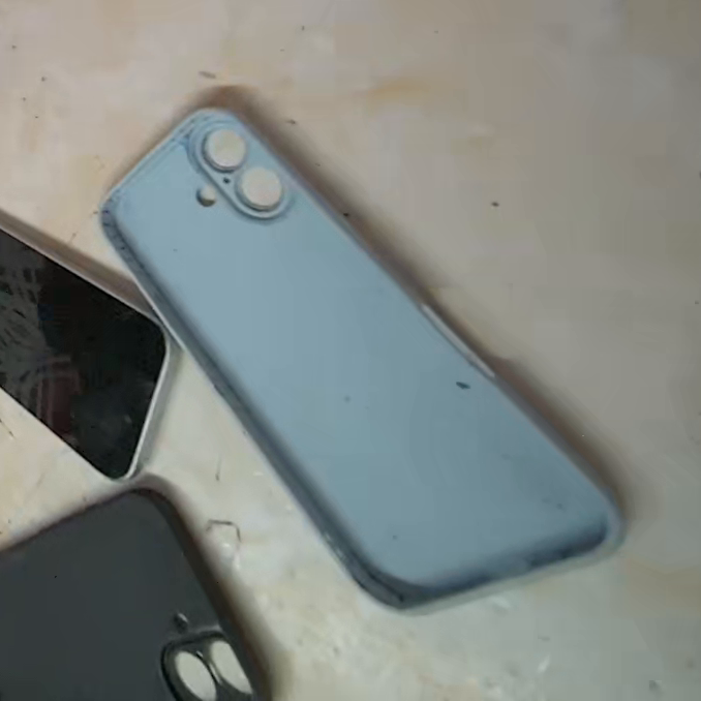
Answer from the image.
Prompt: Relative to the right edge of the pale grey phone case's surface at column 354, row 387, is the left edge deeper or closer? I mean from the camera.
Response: Deeper

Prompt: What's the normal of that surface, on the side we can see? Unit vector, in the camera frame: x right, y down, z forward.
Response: (-0.33, 0.17, -0.93)

